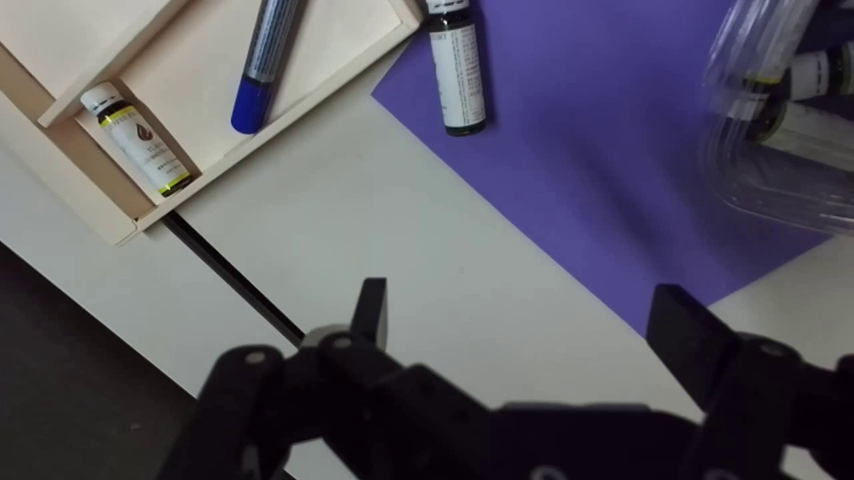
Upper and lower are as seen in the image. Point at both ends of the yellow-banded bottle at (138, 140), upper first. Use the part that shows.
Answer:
(92, 87) and (179, 188)
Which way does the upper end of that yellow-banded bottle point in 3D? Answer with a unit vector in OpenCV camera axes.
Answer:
x=-0.55, y=-0.78, z=-0.29
